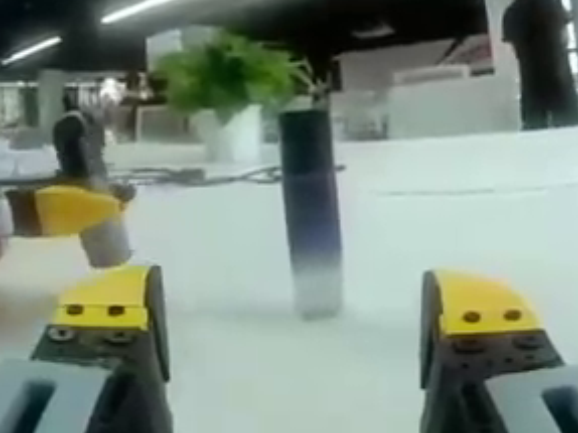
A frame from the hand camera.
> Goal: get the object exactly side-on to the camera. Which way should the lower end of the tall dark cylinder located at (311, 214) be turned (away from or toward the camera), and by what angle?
turn it toward the camera by 15°
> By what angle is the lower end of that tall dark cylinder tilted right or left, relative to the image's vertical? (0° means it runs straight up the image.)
right by 5°
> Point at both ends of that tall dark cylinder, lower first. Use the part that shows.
(321, 317) and (302, 110)
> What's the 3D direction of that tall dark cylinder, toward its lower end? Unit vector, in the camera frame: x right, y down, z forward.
(0.09, 0.97, 0.24)
